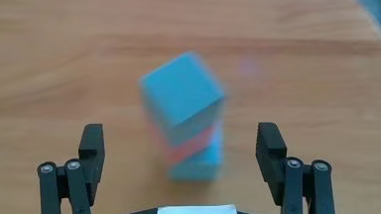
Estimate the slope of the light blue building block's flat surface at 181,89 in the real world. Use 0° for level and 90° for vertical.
1 degree
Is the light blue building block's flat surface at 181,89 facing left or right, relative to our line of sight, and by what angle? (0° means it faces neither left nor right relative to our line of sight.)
2 degrees right
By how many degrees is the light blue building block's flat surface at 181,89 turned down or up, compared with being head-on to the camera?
29 degrees up
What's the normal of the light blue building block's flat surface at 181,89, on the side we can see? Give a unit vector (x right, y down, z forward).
[0.06, -0.44, -0.90]
